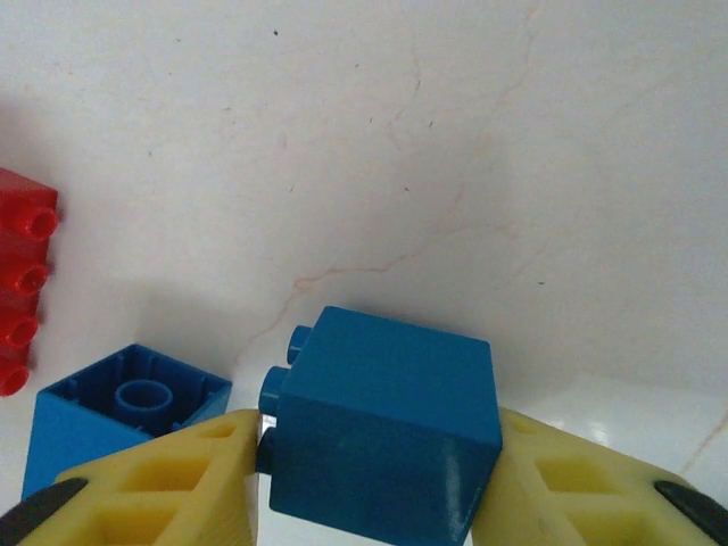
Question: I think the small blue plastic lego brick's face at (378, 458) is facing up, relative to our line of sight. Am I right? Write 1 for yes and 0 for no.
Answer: 0

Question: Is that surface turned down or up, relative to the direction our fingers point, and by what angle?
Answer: 8 degrees up

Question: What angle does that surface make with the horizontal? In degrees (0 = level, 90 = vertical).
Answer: 8 degrees

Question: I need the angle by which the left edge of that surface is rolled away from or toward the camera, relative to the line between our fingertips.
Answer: 7 degrees away from the camera

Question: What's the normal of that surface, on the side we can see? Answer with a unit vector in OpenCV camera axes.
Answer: [-0.13, 0.31, -0.94]

